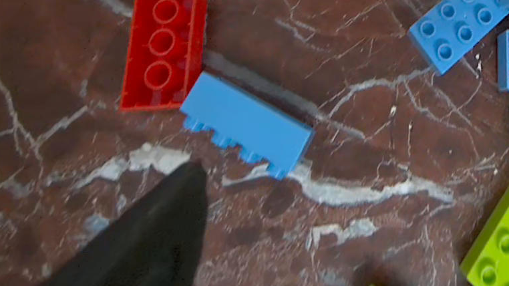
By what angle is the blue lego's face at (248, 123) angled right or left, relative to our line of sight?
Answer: Left by 12 degrees
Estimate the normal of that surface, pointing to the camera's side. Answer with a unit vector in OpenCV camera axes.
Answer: x=-0.20, y=0.02, z=-0.98
